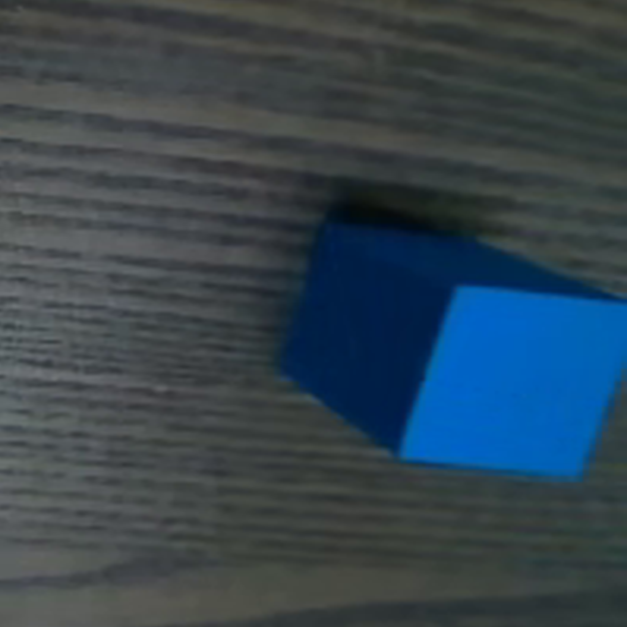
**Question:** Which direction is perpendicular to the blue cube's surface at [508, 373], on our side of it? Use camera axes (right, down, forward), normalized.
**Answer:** [0.55, 0.35, -0.76]

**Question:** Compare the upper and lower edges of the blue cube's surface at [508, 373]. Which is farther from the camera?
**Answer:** Lower.

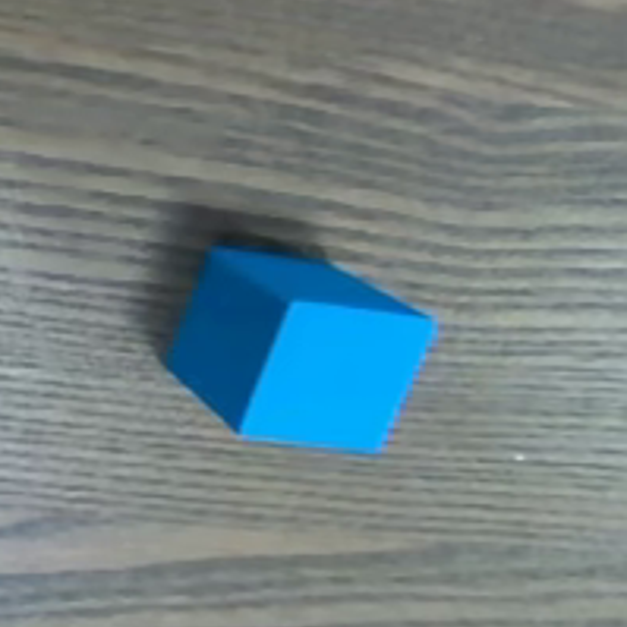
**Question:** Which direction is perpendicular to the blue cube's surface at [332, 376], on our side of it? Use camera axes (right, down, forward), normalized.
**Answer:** [0.52, 0.37, -0.77]

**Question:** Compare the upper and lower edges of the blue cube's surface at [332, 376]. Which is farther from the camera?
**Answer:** Lower.

